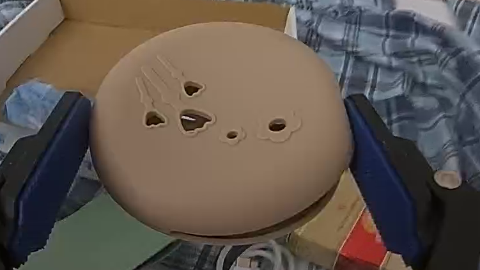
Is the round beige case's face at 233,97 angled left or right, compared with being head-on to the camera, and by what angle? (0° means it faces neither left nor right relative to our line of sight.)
1 deg left
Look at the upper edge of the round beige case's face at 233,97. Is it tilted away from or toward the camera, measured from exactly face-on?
away from the camera
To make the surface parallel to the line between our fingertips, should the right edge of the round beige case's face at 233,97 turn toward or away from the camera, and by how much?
turn it 3 deg away from the camera
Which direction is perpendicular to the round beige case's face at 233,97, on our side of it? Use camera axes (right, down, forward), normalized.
[0.00, -0.54, -0.84]
